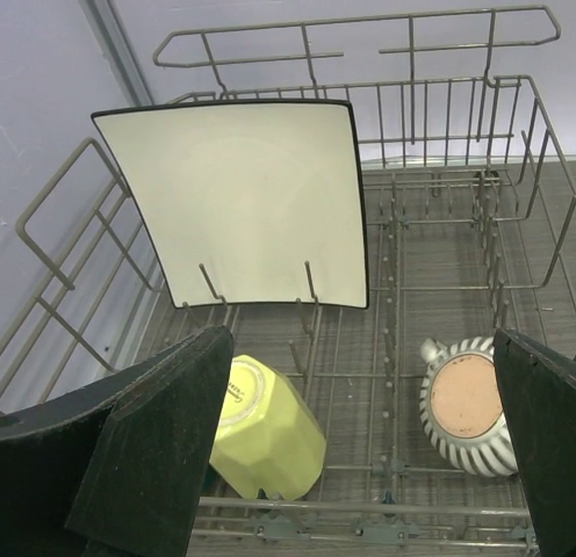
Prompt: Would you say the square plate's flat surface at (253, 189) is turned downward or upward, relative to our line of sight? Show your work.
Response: Normal (right, down, forward): (-0.20, 0.62, -0.76)
Result: downward

